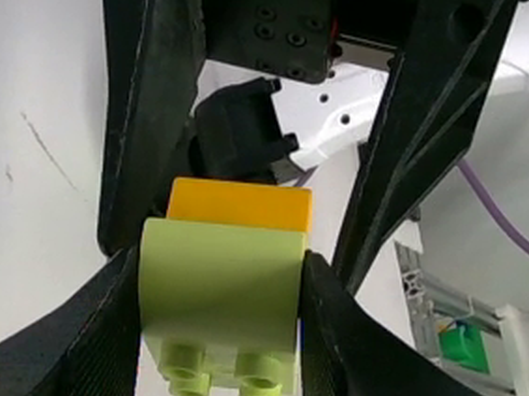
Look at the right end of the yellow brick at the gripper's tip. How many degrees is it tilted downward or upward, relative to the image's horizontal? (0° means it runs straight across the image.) downward by 6 degrees
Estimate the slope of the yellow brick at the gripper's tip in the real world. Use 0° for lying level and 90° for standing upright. 52 degrees
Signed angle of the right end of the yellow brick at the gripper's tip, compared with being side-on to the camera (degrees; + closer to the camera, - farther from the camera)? 8
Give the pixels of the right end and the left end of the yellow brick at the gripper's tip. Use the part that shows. [311, 213] and [169, 197]
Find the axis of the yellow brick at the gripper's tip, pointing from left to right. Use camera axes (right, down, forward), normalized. [0.99, 0.11, -0.10]
